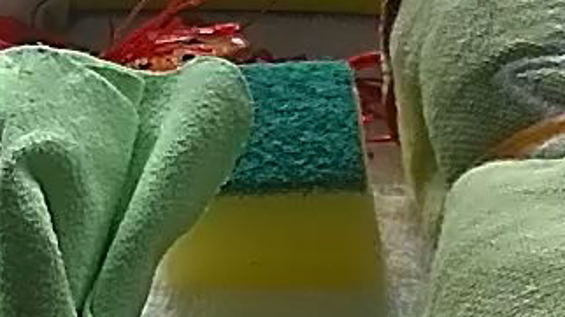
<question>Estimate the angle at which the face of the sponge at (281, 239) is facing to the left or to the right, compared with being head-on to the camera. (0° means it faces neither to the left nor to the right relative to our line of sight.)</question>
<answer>3° to the left</answer>
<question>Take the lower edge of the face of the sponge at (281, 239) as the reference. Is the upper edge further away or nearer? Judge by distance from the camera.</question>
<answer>nearer</answer>
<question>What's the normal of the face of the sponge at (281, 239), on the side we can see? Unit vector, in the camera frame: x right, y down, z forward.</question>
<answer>[-0.03, 0.73, -0.68]</answer>
